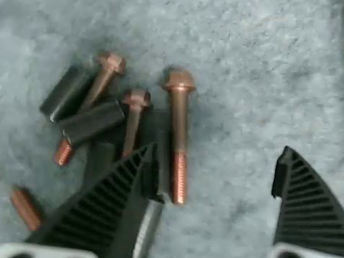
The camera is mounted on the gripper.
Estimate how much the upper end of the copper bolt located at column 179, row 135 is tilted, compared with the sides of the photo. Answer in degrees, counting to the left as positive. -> 1
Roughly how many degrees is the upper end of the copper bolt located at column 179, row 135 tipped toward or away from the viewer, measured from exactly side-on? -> 4° away from the viewer
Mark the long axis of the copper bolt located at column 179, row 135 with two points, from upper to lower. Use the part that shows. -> column 178, row 70 and column 181, row 203
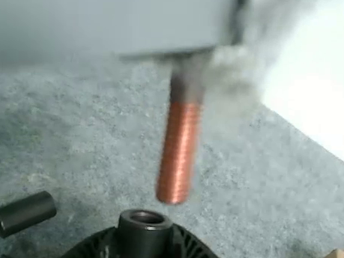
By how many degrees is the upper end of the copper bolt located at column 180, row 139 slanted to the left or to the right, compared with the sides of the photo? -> 8° to the right
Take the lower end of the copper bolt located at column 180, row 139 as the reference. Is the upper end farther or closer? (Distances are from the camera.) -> closer
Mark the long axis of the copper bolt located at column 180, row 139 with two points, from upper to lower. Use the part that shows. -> column 190, row 71 and column 171, row 204
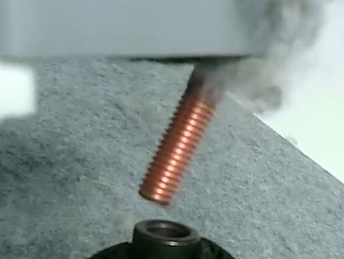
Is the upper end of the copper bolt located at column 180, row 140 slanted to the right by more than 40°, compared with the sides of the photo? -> nope
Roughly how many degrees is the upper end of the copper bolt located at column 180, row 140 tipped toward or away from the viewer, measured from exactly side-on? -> 4° away from the viewer
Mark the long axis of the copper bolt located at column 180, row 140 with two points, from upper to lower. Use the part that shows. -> column 212, row 78 and column 149, row 200
